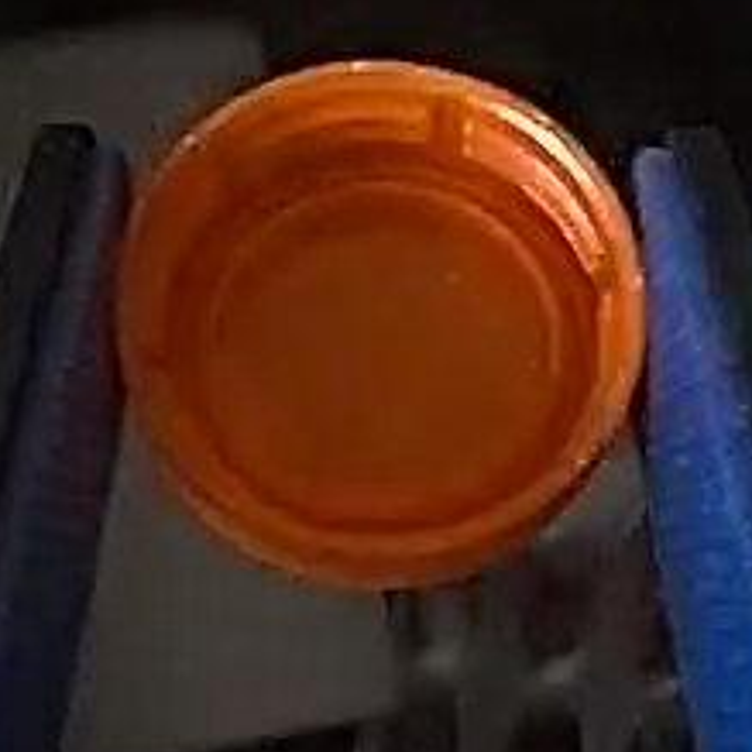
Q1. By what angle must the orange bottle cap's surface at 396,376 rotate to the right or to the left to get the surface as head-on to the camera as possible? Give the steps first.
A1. Normal (right, down, forward): (0.06, -0.27, -0.96)
Result: turn it 4 degrees to the left

